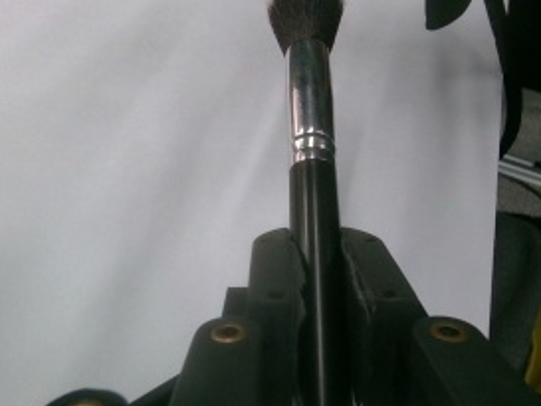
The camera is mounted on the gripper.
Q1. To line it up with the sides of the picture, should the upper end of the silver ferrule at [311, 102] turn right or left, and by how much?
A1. Turn it 4° right.

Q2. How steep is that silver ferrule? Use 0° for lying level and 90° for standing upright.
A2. 4°.

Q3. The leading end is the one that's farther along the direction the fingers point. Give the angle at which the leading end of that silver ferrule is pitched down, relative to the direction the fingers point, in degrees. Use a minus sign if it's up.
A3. -43

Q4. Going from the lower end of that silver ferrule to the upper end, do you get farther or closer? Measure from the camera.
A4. Farther.

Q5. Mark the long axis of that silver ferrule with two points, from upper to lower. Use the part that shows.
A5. [306, 39] and [315, 160]

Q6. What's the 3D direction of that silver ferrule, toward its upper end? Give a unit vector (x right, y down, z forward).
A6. (0.00, -0.83, 0.56)

